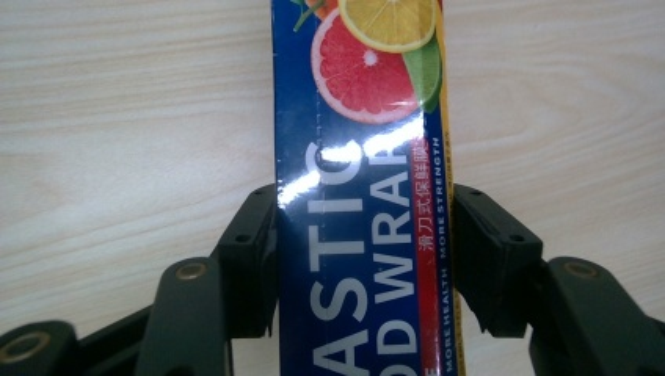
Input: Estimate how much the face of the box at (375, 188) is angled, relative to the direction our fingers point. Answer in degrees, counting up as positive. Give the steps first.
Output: Normal (right, down, forward): x=-0.02, y=-0.12, z=-0.99
Fingers: x=0.00, y=-0.30, z=0.95
Result: 24
